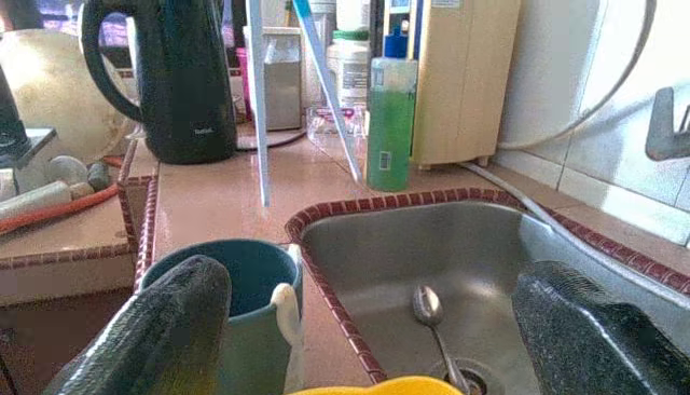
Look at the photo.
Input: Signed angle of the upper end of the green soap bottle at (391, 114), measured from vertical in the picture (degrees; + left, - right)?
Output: -4
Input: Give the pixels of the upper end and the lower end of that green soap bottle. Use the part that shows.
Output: (396, 28) and (386, 191)
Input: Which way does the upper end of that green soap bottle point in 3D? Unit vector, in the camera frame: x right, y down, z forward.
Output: (0.03, -0.97, -0.26)
